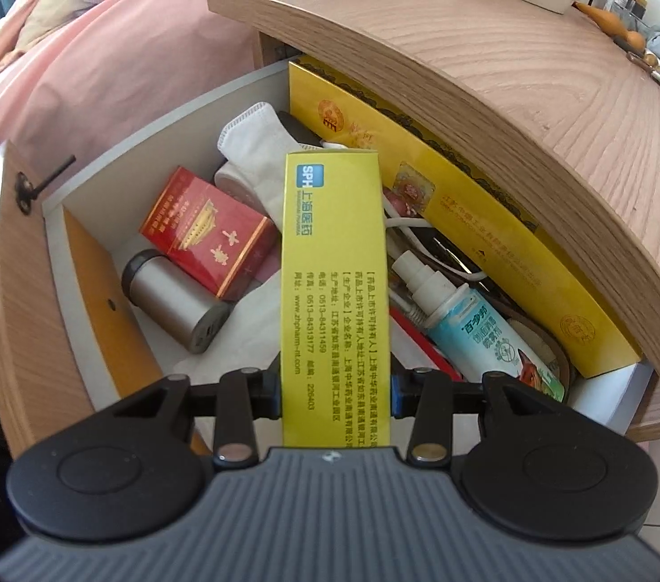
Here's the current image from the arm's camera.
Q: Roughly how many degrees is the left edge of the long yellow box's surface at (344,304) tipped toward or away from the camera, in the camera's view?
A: 3 degrees toward
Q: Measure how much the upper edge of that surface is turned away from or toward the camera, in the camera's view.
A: 6 degrees away
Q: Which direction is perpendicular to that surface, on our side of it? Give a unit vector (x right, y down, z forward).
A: [0.00, -0.15, -0.99]
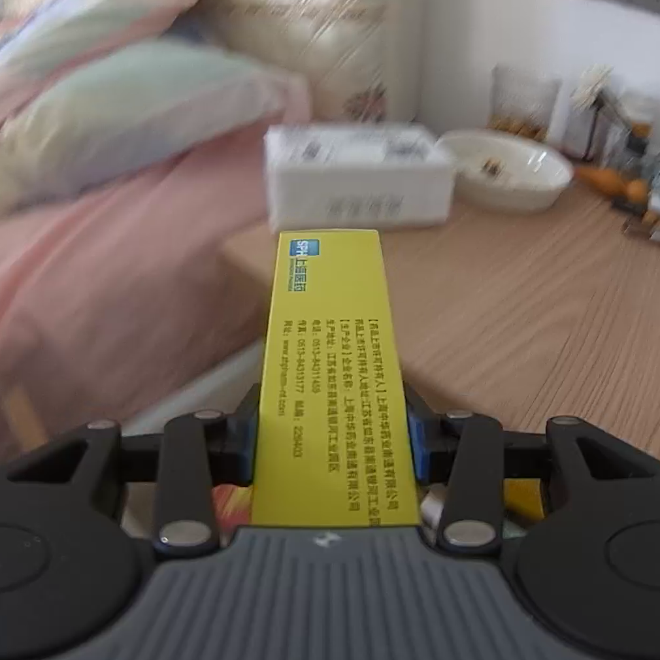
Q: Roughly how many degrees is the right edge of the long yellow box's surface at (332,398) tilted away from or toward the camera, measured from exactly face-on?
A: 2 degrees toward
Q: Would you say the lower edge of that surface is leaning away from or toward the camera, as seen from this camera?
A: toward
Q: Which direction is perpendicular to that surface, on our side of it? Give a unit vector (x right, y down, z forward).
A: [-0.04, -0.72, -0.69]
